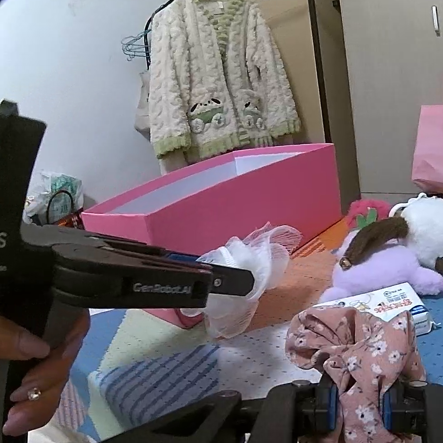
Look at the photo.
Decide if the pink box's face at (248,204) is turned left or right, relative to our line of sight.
right
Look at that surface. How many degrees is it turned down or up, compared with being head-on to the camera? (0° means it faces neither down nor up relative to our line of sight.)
3 degrees down
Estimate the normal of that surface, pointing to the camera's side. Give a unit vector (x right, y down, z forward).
(0.63, 0.07, -0.77)
